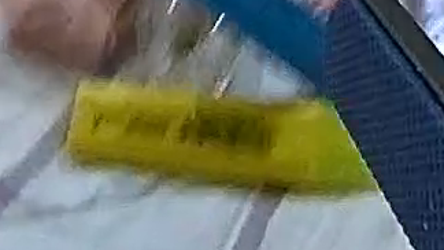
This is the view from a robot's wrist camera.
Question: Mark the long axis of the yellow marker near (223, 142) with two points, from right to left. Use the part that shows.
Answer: (377, 160) and (70, 115)

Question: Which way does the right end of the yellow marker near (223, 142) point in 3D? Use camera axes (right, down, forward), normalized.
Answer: x=0.97, y=0.18, z=0.16

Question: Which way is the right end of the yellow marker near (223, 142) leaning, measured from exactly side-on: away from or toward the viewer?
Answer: away from the viewer

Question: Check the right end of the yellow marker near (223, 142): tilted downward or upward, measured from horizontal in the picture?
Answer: downward

